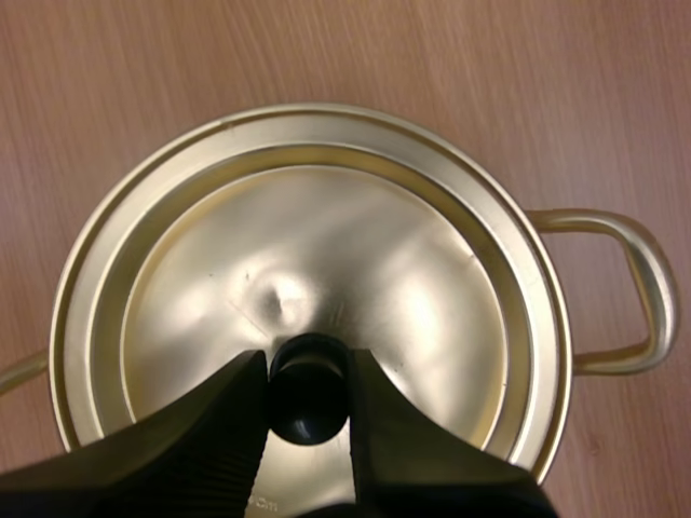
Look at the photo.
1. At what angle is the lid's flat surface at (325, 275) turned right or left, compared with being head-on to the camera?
left by 6 degrees
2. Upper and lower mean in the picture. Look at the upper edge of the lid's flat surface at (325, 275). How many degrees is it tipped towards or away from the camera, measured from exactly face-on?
towards the camera by 5 degrees
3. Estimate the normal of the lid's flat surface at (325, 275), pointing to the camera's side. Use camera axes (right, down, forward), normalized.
[-0.06, 0.05, -1.00]
